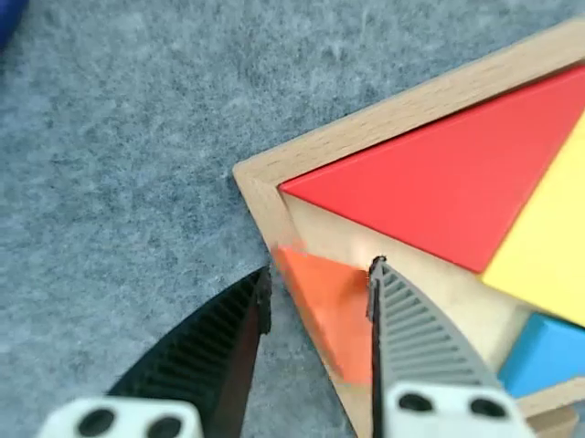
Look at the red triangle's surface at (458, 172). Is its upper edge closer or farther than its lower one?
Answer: Closer.
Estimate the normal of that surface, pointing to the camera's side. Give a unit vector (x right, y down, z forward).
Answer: (-0.01, 0.28, -0.96)
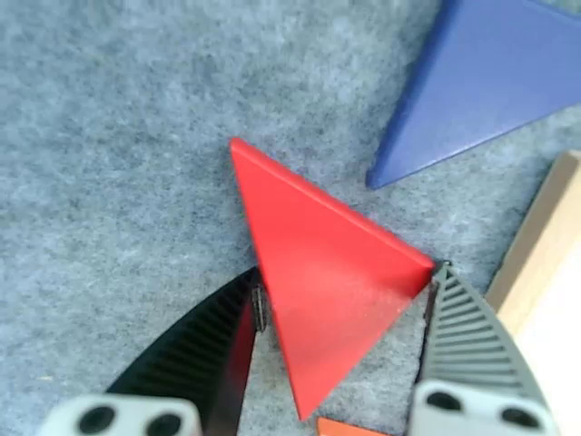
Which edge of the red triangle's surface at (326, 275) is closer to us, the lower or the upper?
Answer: The upper edge.
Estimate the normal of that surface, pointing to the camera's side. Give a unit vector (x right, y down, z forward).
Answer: (0.06, 0.46, -0.88)
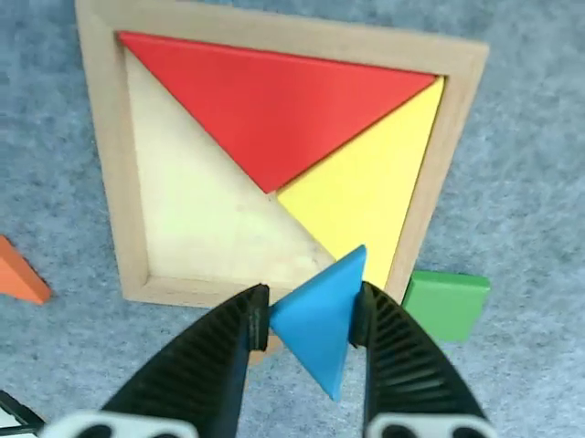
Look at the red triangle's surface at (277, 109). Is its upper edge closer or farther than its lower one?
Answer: Closer.
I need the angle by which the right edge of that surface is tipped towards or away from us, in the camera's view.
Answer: Towards us by 4°.
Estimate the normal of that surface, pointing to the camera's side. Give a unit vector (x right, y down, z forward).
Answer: (-0.04, 0.53, -0.84)
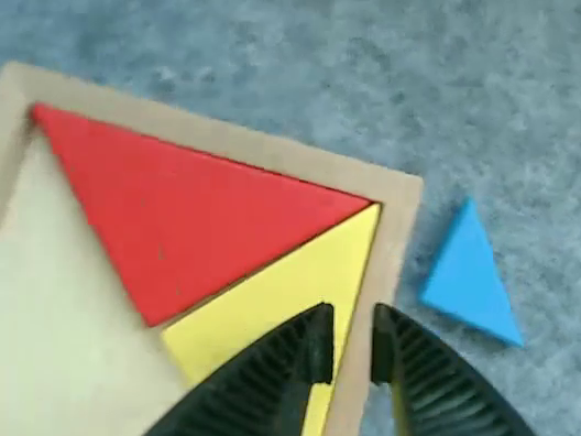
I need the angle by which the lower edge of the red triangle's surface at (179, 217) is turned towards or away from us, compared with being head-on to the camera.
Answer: Towards us by 7°.
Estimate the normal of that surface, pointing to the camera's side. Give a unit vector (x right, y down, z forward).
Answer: (-0.03, -0.12, -0.99)
